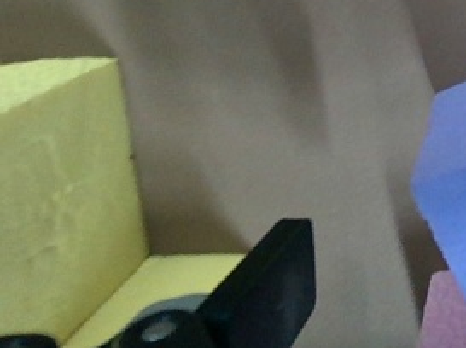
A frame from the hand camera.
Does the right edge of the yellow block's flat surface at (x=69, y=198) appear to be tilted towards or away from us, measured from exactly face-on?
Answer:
away
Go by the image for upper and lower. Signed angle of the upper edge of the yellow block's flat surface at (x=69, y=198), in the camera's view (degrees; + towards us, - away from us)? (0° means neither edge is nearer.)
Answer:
4
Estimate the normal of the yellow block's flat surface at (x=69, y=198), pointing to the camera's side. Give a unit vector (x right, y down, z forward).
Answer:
(0.91, 0.02, -0.41)
